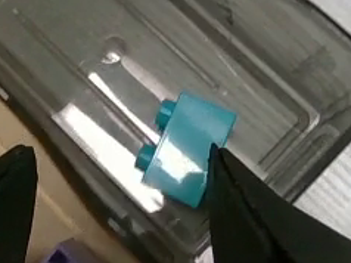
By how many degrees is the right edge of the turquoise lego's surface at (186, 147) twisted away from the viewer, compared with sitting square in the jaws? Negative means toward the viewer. -5
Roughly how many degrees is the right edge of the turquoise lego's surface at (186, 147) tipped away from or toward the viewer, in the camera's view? 1 degree toward
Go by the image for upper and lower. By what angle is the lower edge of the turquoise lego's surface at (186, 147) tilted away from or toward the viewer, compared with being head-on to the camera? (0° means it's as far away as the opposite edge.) 3 degrees toward
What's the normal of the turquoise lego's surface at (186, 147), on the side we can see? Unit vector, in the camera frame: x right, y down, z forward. (-0.04, -0.08, -1.00)
